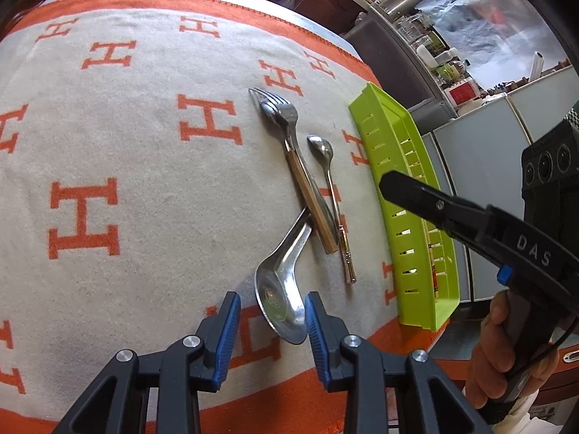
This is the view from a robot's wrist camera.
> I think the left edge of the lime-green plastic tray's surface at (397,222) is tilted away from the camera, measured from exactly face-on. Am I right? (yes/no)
yes
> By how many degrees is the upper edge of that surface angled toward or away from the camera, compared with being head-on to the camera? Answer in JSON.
{"direction": "toward", "degrees": 1}
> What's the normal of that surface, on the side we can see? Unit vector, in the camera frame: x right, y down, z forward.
x=-0.87, y=0.02, z=-0.50
